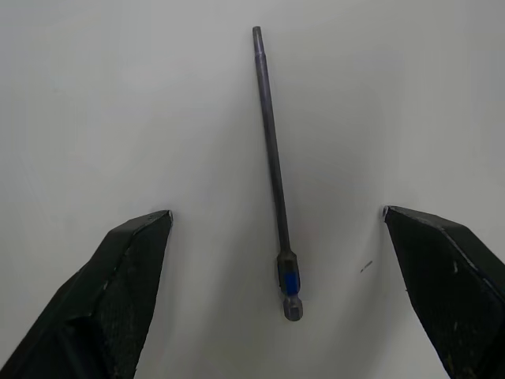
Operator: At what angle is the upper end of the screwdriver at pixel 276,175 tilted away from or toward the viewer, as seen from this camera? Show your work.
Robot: Ends: upper 256,26; lower 294,321
Axis, lower to upper (right, down, forward): [-0.14, -0.98, -0.11]
Result: Toward by 5 degrees.
